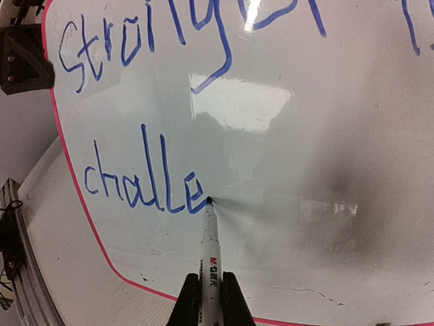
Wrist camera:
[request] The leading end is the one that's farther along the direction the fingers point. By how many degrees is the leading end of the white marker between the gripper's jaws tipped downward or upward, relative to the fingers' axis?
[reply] Down by 1 deg.
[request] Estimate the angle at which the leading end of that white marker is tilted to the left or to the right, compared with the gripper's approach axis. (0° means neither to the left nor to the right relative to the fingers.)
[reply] 0 deg.
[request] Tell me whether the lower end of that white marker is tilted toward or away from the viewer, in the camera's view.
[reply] Toward.
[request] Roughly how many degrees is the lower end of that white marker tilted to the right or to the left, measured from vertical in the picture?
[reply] 0 deg.
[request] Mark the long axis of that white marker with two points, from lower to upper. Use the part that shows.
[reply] (210, 325) and (210, 197)
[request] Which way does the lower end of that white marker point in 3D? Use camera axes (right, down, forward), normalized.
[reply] [0.03, 0.43, -0.90]
